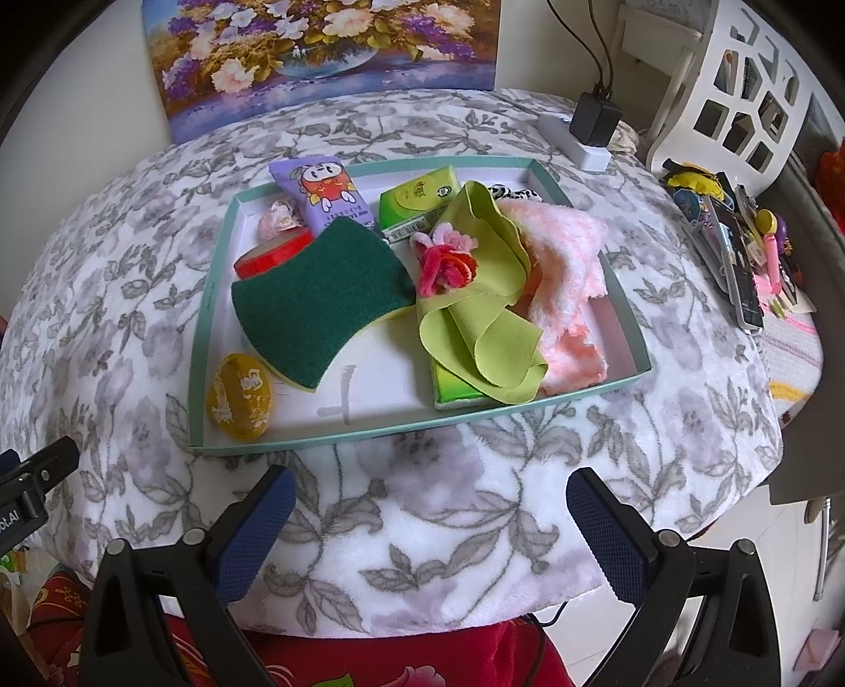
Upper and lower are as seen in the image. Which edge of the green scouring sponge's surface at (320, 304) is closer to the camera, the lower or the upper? The lower edge
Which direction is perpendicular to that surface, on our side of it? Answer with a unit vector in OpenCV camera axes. [0.37, -0.21, -0.91]
